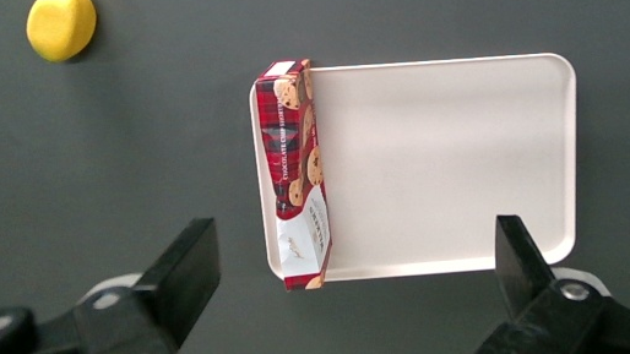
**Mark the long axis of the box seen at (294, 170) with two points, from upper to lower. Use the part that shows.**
(279, 61) and (311, 287)

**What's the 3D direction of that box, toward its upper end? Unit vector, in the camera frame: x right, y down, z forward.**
[-0.14, -0.92, -0.36]

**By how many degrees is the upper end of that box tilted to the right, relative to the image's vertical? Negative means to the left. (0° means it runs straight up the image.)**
-8

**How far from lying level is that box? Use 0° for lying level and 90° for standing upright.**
1 degree

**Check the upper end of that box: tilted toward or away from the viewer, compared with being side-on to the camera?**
toward

